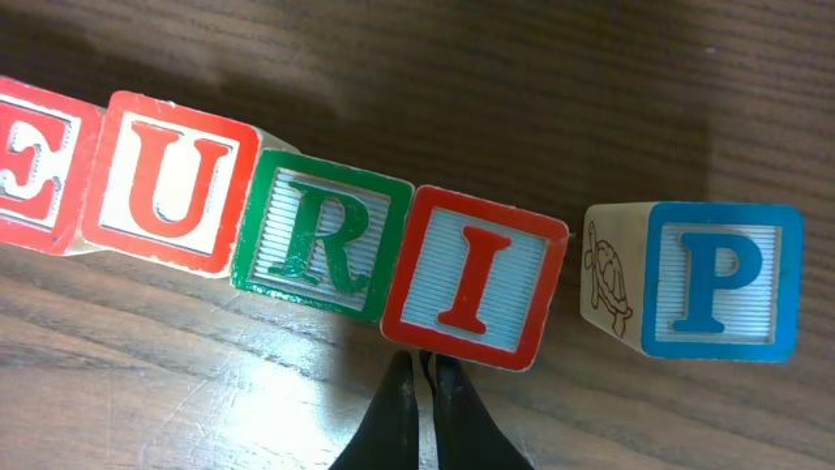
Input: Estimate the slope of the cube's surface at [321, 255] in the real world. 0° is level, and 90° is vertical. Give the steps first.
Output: Normal (right, down, forward): x=0.00, y=0.04, z=-1.00
Up: x=0.00, y=0.05, z=-1.00
Result: 0°
